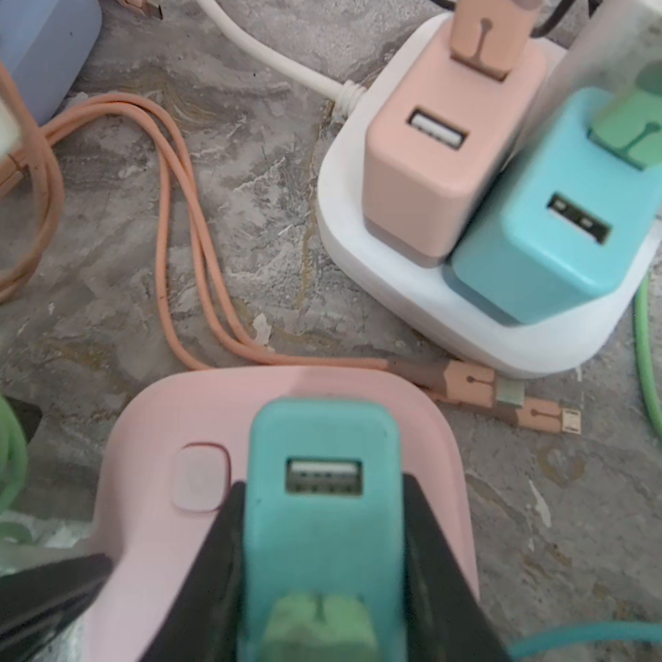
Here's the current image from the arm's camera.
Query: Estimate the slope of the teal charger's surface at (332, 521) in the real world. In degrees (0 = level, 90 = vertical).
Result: 1°
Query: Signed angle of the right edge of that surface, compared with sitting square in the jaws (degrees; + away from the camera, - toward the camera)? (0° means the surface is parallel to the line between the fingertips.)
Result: -3
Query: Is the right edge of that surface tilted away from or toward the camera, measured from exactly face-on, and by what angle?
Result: 0°
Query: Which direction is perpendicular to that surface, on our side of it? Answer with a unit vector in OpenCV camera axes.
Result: x=0.00, y=-0.12, z=-0.99
